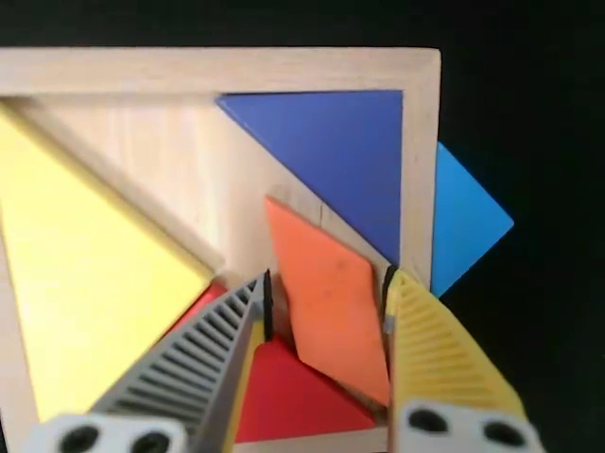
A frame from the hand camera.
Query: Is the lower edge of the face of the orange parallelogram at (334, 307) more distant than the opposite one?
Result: yes
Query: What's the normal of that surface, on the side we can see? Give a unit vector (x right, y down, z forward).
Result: x=0.05, y=0.28, z=-0.96
